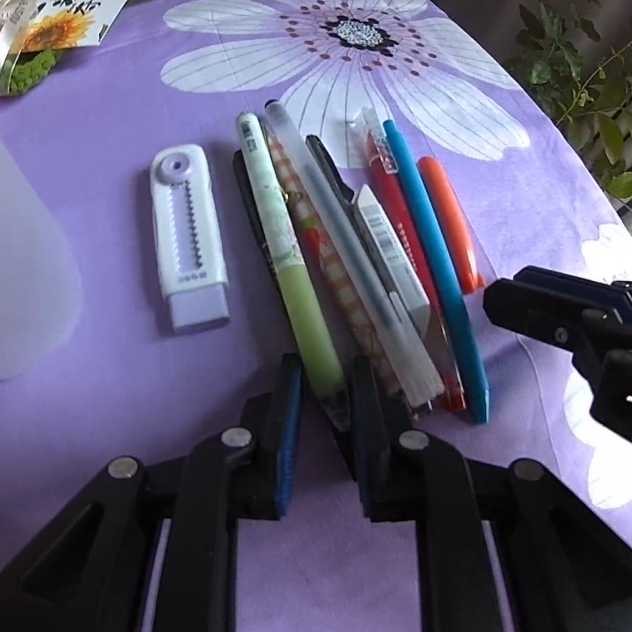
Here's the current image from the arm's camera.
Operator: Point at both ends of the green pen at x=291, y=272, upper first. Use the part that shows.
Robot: x=244, y=112 and x=344, y=430
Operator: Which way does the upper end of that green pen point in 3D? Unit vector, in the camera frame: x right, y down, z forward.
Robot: (-0.31, -0.93, 0.22)
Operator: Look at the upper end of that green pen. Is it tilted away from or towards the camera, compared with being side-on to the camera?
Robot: Away from the camera
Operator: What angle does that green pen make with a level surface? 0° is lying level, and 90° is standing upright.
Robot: 1 deg
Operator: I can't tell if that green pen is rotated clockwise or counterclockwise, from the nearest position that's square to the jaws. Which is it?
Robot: Counterclockwise
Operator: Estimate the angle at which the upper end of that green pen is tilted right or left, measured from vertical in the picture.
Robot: Left by 18 deg
